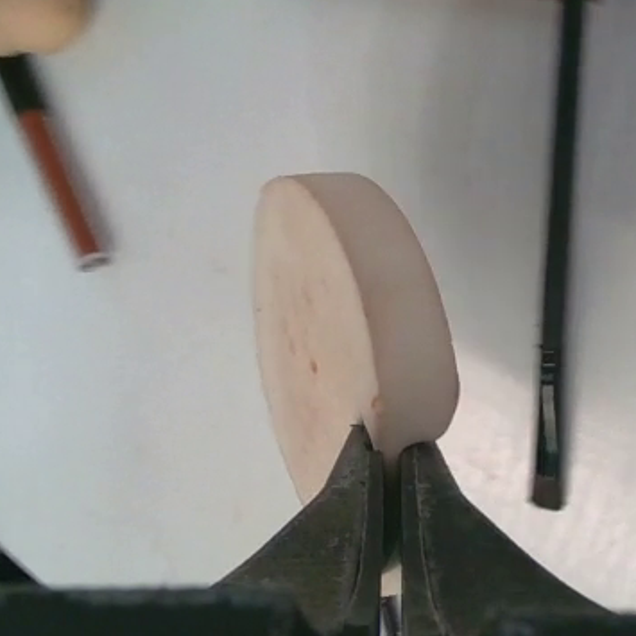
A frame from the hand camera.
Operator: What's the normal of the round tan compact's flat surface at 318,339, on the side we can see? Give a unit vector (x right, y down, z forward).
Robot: (-0.93, 0.18, -0.32)
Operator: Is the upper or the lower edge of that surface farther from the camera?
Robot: lower
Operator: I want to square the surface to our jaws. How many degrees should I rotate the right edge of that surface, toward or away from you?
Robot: turn it away from me by 63 deg
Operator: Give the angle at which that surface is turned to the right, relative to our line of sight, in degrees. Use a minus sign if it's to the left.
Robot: -71
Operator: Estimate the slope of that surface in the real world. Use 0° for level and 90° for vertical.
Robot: 31 deg
